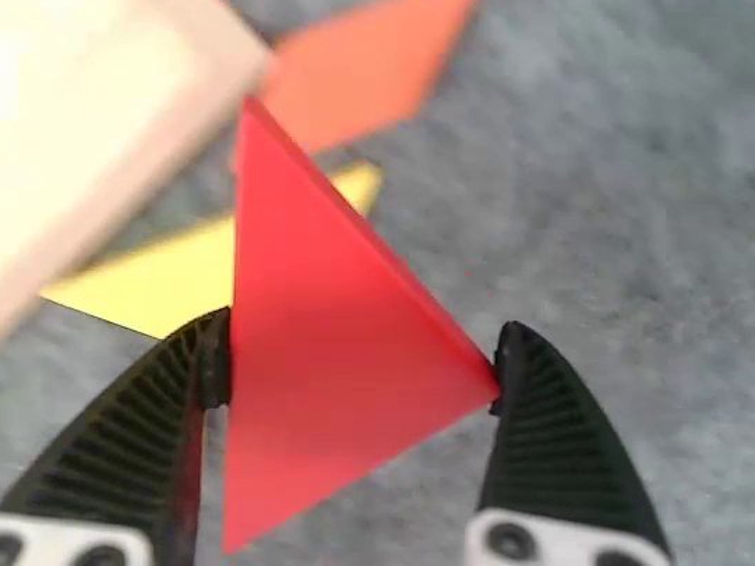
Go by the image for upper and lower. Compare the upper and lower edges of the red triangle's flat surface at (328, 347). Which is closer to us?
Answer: upper
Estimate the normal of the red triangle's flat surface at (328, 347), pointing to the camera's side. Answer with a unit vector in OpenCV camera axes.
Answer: (0.02, 0.56, -0.83)
